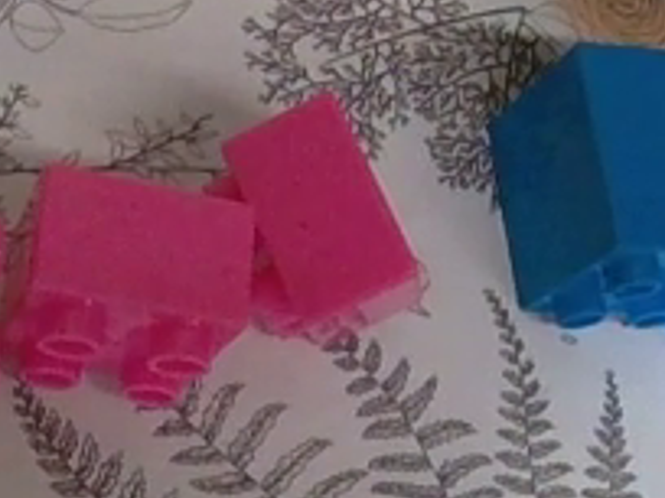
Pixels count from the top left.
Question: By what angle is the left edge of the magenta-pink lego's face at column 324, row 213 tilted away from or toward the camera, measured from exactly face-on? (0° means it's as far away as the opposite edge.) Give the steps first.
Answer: Normal (right, down, forward): x=-0.03, y=-0.23, z=-0.97
Result: 2 degrees away

